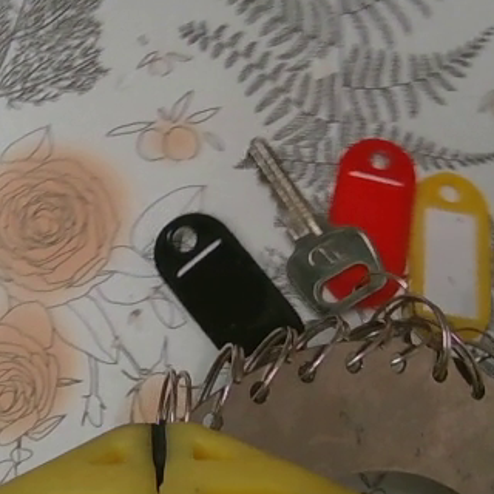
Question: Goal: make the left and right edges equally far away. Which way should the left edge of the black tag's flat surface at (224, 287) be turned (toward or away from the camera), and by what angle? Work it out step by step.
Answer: Normal (right, down, forward): (0.14, -0.20, -0.97)
Result: turn it 6 degrees away from the camera

